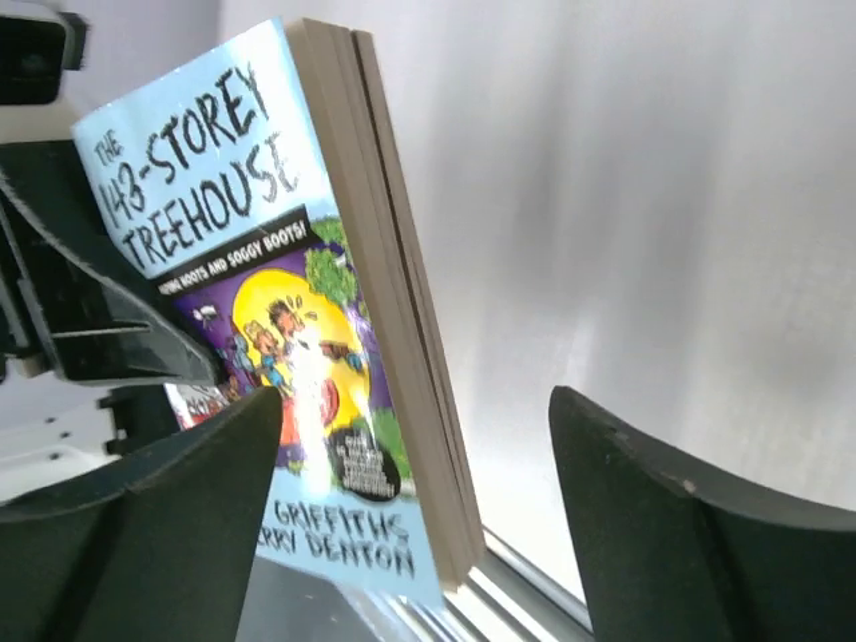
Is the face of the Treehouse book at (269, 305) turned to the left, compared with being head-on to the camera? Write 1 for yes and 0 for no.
1
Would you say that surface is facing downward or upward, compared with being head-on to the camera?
down
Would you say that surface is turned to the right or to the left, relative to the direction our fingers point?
left
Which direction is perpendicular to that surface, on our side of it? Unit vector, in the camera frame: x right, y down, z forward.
[-0.50, 0.37, -0.78]
